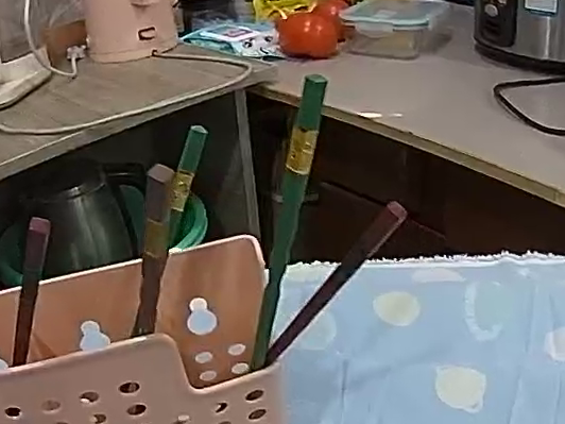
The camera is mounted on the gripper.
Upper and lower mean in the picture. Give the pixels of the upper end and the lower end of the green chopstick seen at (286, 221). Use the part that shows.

(316, 74) and (256, 368)

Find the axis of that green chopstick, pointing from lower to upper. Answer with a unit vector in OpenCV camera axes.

(0.17, -0.86, -0.49)

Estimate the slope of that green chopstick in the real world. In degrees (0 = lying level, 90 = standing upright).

74°

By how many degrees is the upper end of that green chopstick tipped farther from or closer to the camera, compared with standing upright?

closer by 1°

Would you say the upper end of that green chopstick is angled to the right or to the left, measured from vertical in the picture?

right

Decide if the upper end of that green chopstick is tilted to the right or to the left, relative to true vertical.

right

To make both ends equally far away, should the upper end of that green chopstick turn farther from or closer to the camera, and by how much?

turn it farther from the camera by 32°

